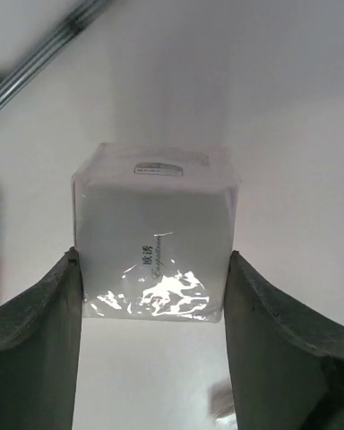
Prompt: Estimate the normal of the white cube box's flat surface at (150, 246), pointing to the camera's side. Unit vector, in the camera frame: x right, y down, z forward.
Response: (0.04, 0.35, -0.94)

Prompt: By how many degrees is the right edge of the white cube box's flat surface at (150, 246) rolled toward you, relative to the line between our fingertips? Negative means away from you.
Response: -1

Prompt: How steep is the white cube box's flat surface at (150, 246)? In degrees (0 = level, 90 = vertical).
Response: 9 deg

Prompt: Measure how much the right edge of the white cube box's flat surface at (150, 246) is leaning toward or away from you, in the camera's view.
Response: 0 deg

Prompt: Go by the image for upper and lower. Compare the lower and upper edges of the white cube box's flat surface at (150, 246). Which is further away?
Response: the lower edge

